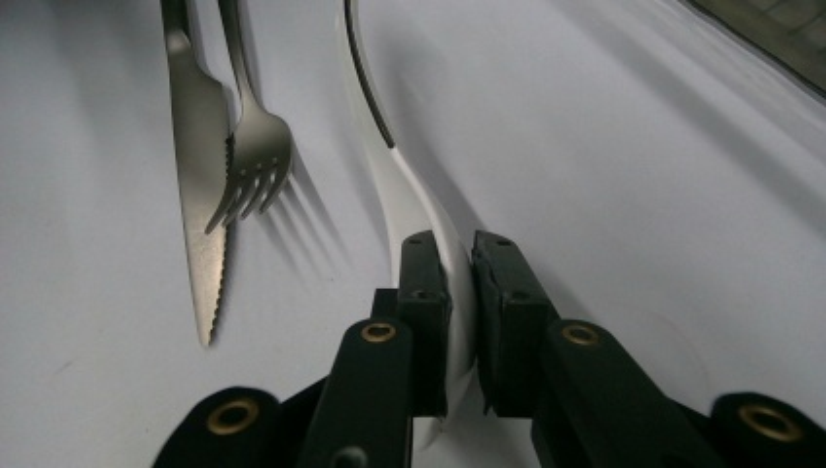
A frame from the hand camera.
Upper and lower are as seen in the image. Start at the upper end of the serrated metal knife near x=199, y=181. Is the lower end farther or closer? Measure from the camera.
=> closer
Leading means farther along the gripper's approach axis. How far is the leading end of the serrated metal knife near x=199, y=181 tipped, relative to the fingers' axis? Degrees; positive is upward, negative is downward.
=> 51
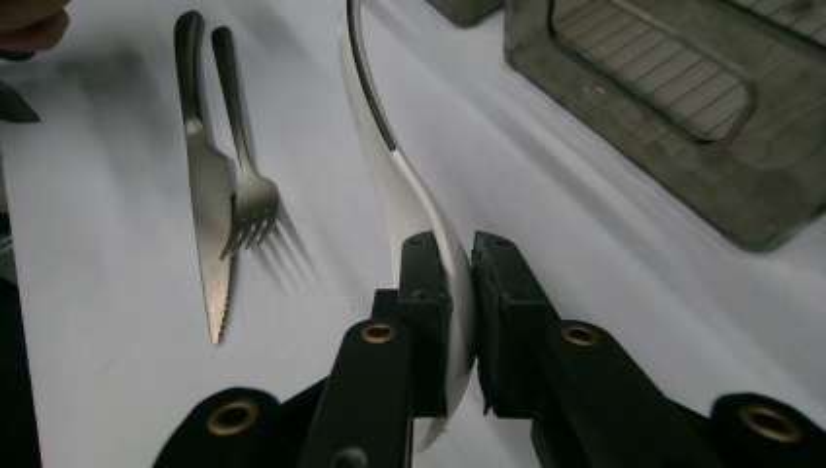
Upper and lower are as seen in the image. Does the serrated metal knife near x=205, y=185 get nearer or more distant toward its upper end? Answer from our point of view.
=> more distant
